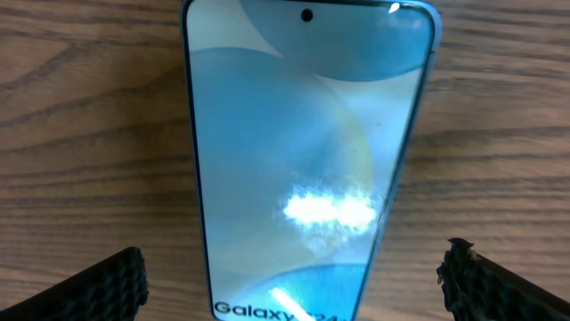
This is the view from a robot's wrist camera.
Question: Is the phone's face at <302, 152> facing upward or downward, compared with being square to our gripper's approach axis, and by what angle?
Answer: down by 2°

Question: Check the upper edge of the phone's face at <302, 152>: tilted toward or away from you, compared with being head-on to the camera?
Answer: toward

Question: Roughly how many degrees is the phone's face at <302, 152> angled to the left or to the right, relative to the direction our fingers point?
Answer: left by 4°

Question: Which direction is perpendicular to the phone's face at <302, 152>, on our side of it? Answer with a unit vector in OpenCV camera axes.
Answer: [-0.08, 0.47, -0.88]

